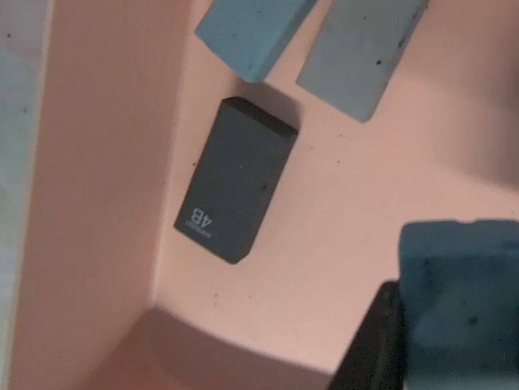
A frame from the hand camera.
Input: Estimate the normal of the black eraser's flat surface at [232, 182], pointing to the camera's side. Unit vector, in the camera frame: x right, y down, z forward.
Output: [-0.49, 0.31, -0.82]
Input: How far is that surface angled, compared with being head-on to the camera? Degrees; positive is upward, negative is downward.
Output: -20
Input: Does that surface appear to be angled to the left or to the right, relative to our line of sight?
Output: left
